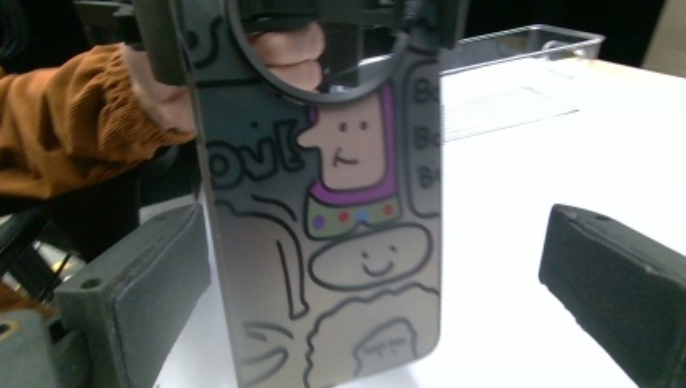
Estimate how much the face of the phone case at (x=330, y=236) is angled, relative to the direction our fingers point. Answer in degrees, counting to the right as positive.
15
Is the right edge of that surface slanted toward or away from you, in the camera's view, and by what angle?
14 deg away
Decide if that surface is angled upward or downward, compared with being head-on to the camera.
down
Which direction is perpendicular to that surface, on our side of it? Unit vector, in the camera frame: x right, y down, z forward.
[0.26, 0.22, -0.94]
